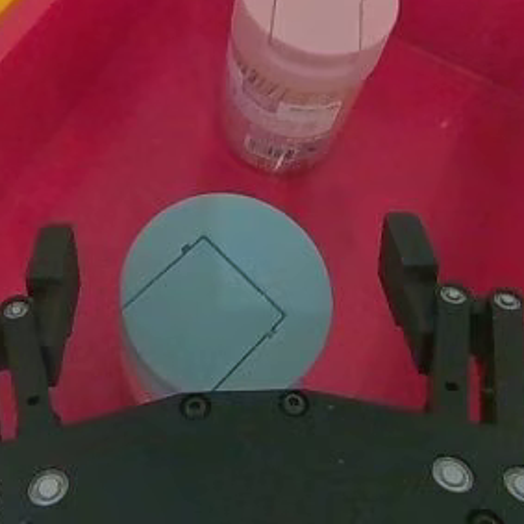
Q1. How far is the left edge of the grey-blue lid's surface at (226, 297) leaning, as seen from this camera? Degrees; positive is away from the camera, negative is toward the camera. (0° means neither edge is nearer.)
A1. -7

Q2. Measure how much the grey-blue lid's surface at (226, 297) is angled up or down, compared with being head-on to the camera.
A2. 17° up.

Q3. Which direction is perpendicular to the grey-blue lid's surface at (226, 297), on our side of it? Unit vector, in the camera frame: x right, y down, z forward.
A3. (0.17, -0.33, -0.93)

